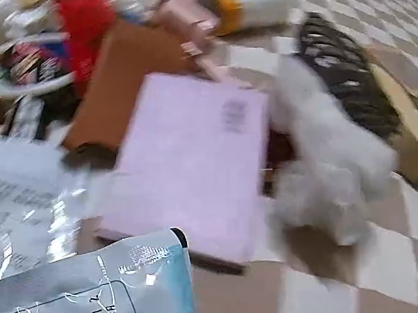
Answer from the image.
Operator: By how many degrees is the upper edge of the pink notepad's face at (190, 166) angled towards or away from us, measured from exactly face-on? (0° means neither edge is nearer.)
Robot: away from us by 32 degrees
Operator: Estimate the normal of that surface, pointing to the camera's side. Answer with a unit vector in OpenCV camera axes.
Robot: [0.08, -0.56, -0.83]
